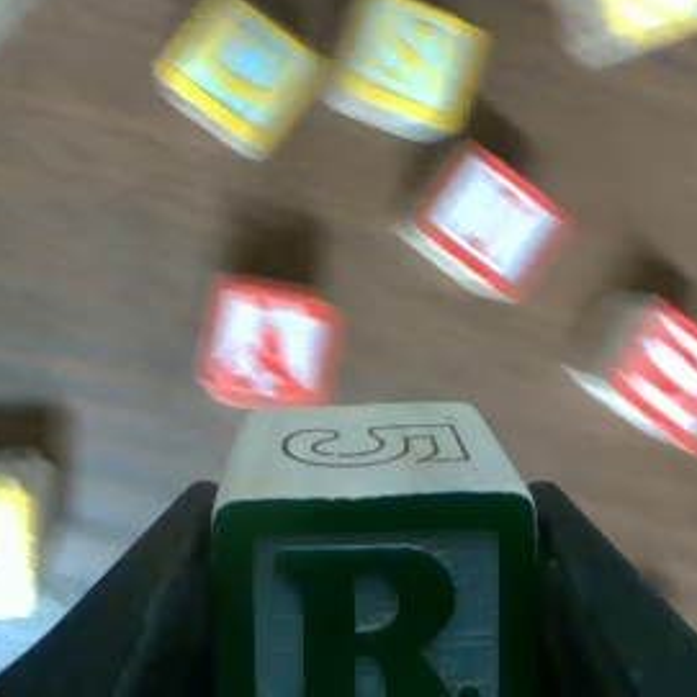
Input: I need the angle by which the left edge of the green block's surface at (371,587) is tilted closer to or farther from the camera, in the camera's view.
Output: Closer to the camera by 5 degrees.
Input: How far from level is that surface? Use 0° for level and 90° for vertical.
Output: 7 degrees.
